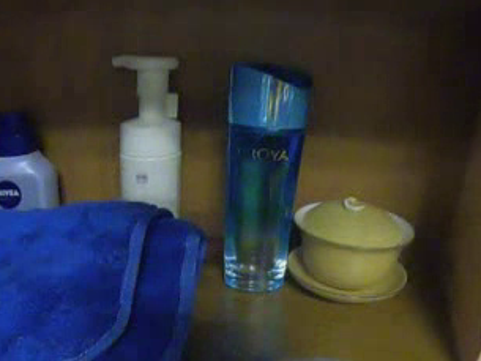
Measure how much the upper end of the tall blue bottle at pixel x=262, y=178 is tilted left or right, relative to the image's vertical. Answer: 4 degrees right
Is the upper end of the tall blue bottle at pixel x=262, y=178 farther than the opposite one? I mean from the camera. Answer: no
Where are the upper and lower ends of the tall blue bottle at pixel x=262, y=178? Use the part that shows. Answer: x=271, y=65 and x=255, y=292
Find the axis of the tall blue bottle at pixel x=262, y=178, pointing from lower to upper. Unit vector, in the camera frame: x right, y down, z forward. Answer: (0.03, -0.94, -0.33)
